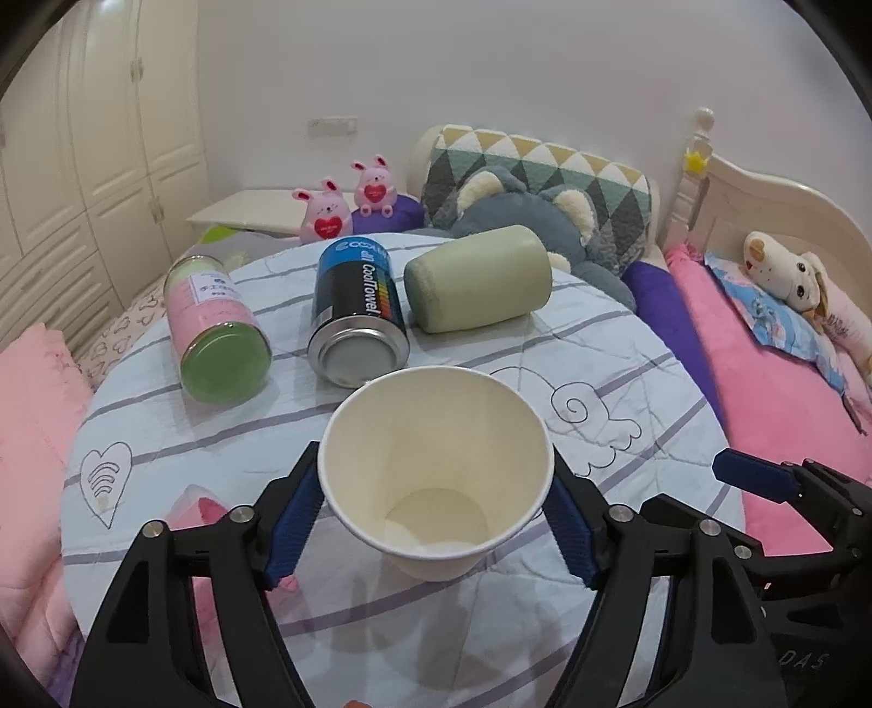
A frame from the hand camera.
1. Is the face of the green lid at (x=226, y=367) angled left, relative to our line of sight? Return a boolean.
False
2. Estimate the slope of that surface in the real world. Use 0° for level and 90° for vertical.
88 deg
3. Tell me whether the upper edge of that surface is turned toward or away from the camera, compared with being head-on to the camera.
Toward
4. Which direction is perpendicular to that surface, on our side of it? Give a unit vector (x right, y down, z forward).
x=0.68, y=0.51, z=-0.52
